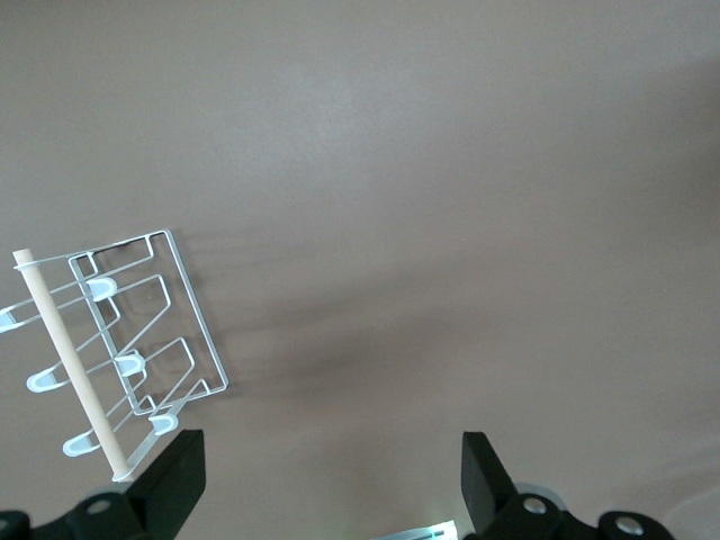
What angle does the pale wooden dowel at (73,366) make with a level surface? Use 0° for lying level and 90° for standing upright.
2°
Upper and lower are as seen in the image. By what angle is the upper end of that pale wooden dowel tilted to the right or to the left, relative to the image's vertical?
25° to the left
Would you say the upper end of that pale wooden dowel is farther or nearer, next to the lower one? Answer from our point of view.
nearer
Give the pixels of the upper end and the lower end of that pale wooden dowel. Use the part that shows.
(20,250) and (125,477)
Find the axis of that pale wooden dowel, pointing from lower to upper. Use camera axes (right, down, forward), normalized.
(-0.27, -0.94, -0.21)
